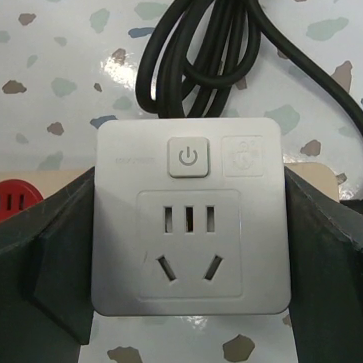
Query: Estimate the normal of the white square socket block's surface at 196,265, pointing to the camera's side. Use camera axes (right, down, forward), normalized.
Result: x=-0.06, y=-0.07, z=-1.00
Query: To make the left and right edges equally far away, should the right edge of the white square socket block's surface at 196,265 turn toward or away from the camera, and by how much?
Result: Turn it 1° away from the camera.
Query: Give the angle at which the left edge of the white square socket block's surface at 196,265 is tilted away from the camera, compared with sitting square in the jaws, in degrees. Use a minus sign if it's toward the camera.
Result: 1
